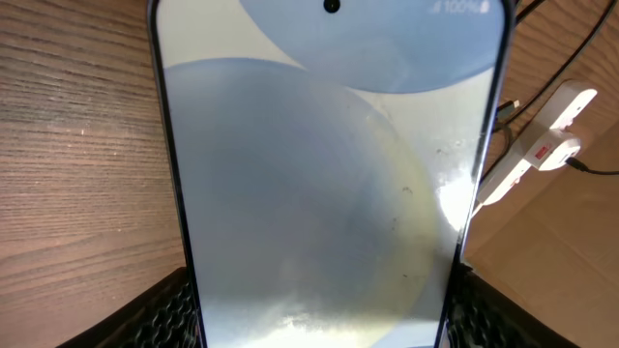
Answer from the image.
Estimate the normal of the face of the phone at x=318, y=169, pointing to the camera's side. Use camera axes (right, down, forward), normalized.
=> (0.00, 0.46, -0.89)
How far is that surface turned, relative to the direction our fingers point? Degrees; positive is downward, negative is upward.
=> 2
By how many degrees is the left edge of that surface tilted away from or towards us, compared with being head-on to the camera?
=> towards by 2 deg
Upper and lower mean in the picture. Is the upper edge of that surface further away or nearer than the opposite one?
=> nearer
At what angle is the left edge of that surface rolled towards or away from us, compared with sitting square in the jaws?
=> towards by 1 deg
